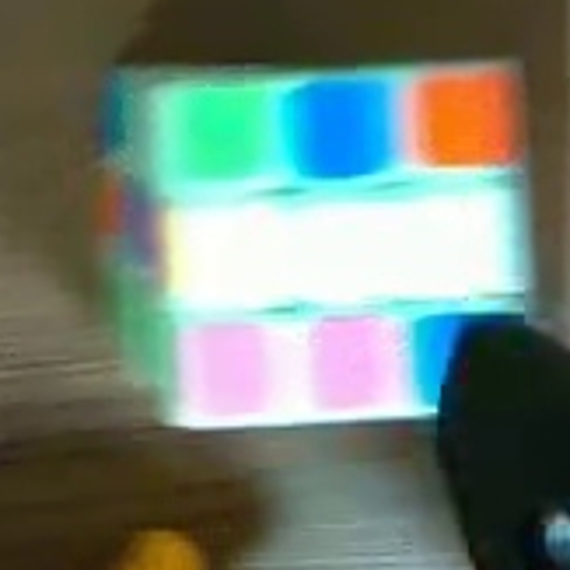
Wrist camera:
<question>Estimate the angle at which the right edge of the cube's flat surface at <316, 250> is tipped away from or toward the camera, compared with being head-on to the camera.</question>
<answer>Away from the camera by 20 degrees</answer>
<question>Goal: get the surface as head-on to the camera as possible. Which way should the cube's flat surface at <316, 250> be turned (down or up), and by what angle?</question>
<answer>Turn it up by 10 degrees</answer>
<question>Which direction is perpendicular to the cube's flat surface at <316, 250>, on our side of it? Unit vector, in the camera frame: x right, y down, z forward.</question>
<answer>x=0.31, y=0.19, z=-0.93</answer>
